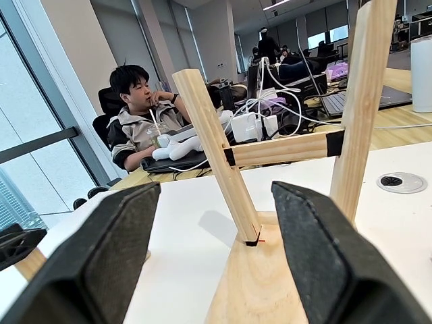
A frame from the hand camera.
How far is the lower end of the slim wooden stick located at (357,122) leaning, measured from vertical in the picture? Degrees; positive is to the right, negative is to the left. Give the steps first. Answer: Ends: lower (340,220); upper (376,0)
Result: -9
